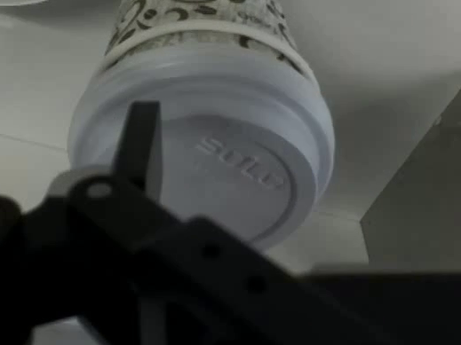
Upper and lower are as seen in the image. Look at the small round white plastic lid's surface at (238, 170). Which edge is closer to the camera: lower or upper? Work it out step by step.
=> Normal (right, down, forward): x=-0.01, y=0.76, z=-0.65
Result: The upper edge.
